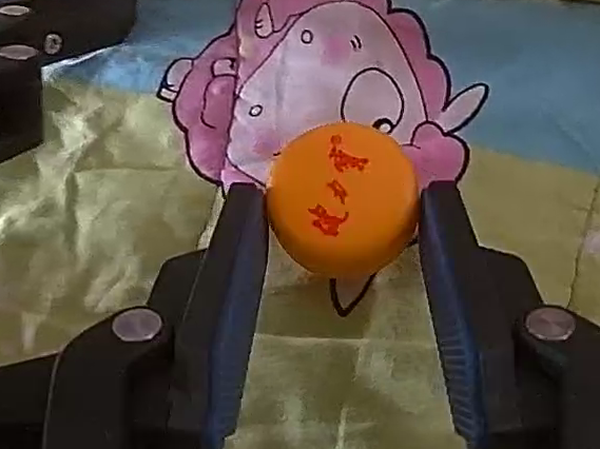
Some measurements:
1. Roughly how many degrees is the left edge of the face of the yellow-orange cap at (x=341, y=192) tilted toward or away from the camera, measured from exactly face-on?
away by 4°
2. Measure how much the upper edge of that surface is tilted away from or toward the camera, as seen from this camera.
away by 21°
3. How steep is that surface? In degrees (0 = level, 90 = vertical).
4°
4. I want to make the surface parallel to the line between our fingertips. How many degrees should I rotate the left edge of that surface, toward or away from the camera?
turn it toward the camera by 4°
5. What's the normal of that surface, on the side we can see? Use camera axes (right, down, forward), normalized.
[-0.13, -0.31, -0.94]
